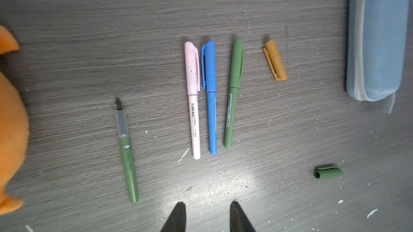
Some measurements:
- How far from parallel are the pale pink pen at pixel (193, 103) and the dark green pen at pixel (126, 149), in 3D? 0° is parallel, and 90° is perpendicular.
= 4°
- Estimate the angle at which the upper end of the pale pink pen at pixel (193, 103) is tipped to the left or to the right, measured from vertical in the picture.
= 2° to the left
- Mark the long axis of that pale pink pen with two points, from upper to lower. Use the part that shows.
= (191, 41) and (196, 159)
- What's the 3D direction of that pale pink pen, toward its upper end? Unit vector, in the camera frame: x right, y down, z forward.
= [-0.03, -0.99, -0.12]
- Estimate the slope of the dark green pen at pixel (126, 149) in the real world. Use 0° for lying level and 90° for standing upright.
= 1°
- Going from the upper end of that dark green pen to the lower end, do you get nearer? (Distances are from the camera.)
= No
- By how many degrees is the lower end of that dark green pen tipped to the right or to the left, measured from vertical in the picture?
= 9° to the right
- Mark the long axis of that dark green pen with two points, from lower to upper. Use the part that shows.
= (134, 203) and (117, 97)
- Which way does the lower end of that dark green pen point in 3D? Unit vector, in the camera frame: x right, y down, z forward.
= [0.09, 0.99, 0.08]
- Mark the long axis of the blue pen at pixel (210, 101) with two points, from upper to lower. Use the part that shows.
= (207, 40) and (213, 154)
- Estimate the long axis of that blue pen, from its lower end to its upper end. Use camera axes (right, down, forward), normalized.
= [-0.07, -0.99, -0.10]
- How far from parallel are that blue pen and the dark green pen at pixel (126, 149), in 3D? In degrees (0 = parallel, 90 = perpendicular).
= 2°
